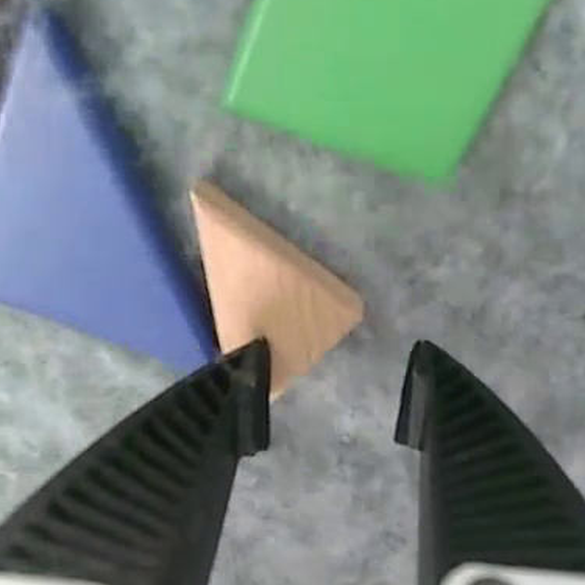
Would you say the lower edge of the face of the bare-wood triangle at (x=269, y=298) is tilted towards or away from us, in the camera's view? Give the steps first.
Normal (right, down, forward): x=-0.07, y=0.49, z=-0.87
Result: away from us
